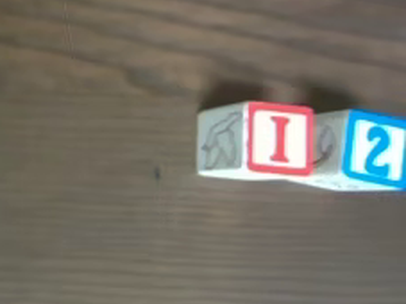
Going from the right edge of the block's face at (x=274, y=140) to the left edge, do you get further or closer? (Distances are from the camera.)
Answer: Closer.
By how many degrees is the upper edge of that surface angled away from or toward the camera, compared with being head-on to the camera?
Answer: Away from the camera by 5°.
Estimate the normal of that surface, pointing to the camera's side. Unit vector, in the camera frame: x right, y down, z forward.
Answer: [0.56, -0.06, -0.83]
